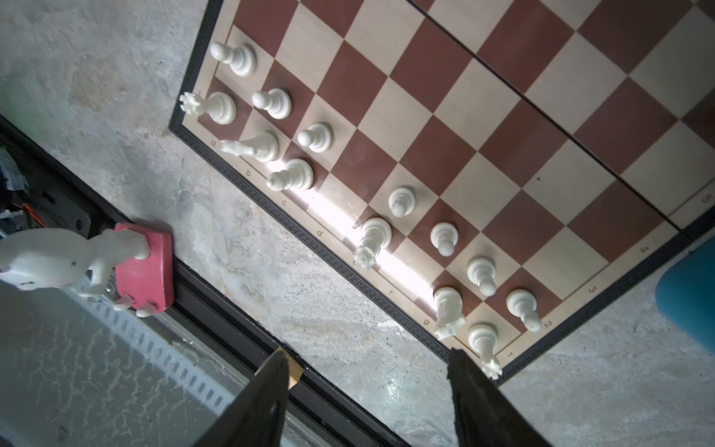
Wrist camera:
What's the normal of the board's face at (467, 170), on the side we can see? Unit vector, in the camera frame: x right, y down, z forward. x=-0.25, y=0.29, z=-0.93
